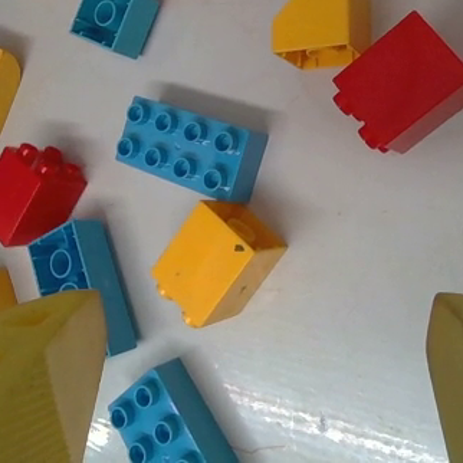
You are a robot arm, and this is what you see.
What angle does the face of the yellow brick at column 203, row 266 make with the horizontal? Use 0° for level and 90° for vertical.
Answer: 0°
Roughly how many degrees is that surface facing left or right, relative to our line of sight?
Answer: left by 31°
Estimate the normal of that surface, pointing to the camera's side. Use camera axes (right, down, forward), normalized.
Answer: [-0.48, 0.03, -0.88]
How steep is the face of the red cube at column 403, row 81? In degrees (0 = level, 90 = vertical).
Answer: 0°
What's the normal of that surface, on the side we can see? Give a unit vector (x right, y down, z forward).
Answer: [-0.48, 0.03, -0.88]
